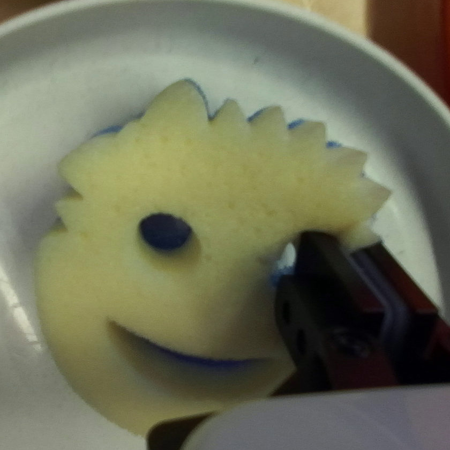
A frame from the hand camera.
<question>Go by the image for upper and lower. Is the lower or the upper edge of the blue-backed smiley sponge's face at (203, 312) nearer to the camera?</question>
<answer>upper</answer>
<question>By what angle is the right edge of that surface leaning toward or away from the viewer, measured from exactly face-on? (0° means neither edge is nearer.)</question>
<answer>2 degrees away</answer>
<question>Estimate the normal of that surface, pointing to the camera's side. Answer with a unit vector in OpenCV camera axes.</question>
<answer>x=0.07, y=0.29, z=-0.95</answer>
